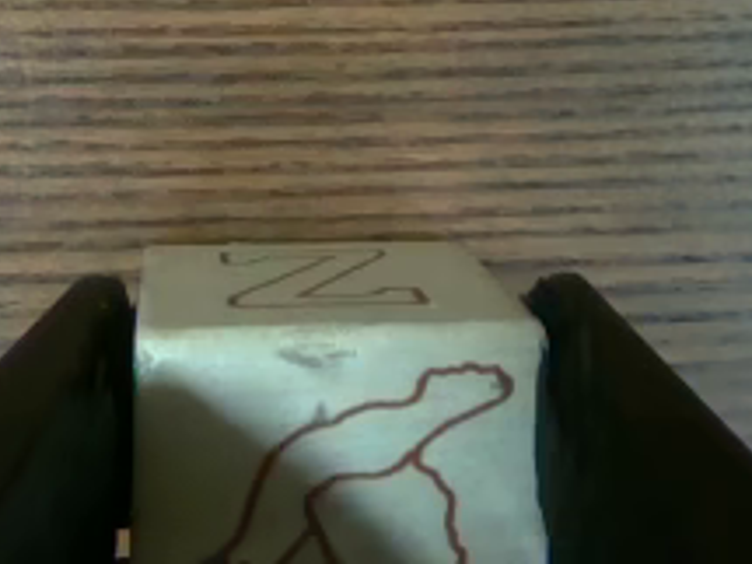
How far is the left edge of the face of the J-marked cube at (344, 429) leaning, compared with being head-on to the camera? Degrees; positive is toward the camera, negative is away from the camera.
5
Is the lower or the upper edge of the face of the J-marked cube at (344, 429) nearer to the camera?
The upper edge
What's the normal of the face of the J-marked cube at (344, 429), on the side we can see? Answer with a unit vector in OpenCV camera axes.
(0.11, 0.26, -0.96)
